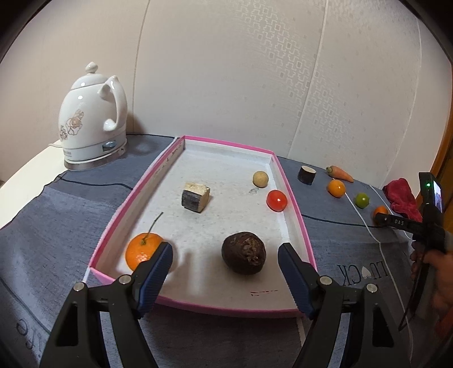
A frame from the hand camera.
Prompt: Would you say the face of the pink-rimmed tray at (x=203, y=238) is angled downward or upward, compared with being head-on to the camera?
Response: upward

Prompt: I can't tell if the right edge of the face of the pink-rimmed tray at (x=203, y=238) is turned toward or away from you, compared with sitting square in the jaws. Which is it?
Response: away from me

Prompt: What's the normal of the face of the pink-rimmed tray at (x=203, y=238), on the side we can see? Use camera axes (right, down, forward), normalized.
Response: (0.17, -0.82, -0.55)

